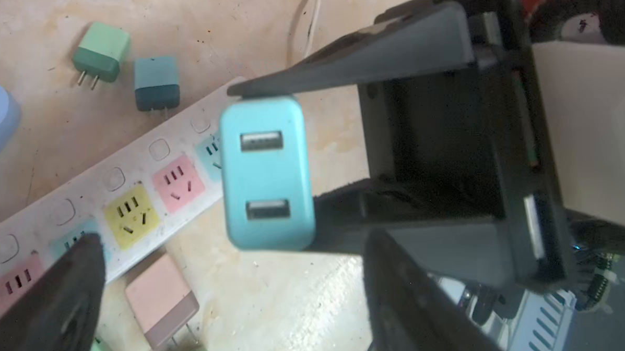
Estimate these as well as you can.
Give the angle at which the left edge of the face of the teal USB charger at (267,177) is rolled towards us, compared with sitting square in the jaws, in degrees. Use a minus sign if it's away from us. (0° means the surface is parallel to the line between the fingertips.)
-10
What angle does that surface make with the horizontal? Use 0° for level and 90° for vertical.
28°
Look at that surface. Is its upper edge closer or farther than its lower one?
closer
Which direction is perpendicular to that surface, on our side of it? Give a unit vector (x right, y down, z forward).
x=0.04, y=0.21, z=-0.98
